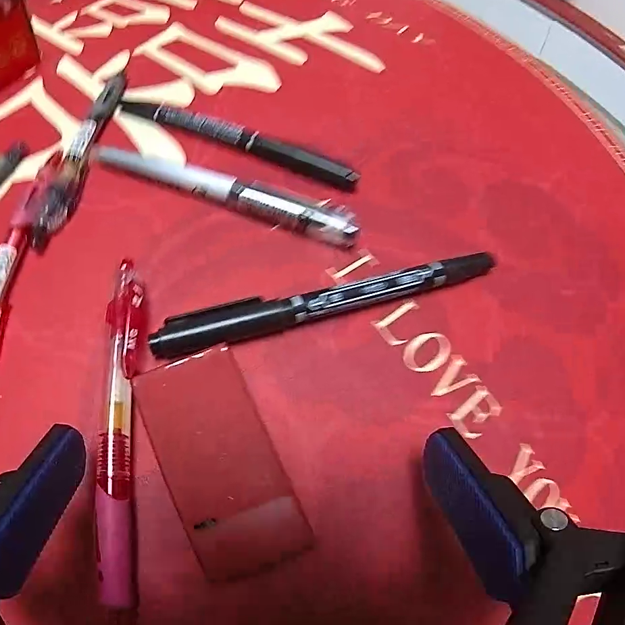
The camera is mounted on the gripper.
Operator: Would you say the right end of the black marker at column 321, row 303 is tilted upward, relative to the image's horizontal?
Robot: Yep
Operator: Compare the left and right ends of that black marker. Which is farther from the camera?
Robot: Right
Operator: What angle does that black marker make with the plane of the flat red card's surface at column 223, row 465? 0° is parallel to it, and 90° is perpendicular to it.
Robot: 3 degrees
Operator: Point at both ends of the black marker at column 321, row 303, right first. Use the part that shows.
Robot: column 494, row 260 and column 147, row 346
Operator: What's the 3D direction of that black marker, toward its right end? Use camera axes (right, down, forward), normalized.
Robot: x=0.94, y=-0.23, z=0.25
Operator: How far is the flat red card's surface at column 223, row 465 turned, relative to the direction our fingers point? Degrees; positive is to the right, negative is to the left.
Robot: 3
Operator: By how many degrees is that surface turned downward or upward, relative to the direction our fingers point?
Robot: Up by 43 degrees
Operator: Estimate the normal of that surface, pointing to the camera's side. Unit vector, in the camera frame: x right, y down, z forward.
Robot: x=0.17, y=-0.47, z=-0.87
